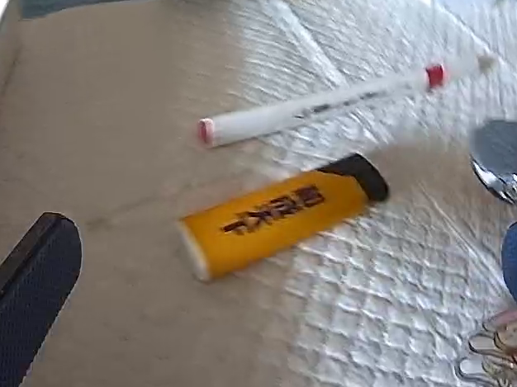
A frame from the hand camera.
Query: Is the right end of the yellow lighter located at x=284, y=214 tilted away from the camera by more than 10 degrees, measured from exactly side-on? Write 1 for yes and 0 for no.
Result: 1
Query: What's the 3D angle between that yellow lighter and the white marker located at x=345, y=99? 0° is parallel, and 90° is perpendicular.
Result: 4 degrees.
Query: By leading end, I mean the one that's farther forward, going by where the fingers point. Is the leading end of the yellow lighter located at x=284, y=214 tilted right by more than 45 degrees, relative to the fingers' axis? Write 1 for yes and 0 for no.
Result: 1
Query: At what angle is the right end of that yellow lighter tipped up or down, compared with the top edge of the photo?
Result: 24 degrees up.
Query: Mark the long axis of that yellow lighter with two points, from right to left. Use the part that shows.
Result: x=380, y=170 and x=187, y=256
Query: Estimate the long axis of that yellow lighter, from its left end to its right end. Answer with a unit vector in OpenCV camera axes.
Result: x=0.84, y=-0.35, z=0.42
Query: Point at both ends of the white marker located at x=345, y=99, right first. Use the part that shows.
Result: x=489, y=59 and x=199, y=137
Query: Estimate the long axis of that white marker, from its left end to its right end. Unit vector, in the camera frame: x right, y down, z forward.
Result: x=0.87, y=-0.29, z=0.40
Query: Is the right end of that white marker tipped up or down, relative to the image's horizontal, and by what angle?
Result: 15 degrees up.
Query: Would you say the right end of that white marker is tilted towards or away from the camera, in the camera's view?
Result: Away.
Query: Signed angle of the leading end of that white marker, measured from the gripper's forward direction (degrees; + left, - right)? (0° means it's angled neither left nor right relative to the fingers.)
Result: -58
